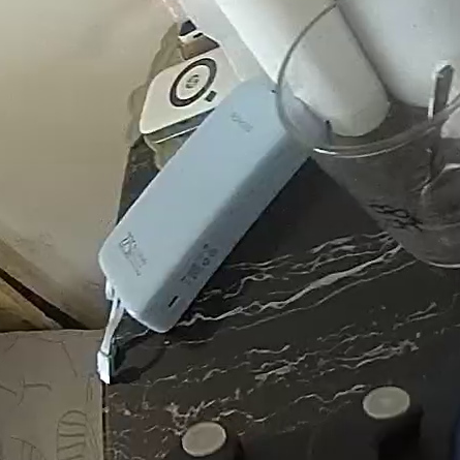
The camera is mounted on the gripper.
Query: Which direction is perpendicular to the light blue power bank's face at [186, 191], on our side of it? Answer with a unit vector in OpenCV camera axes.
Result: [-0.55, -0.45, -0.70]
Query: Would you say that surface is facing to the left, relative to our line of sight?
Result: yes
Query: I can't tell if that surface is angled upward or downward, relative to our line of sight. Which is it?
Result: upward
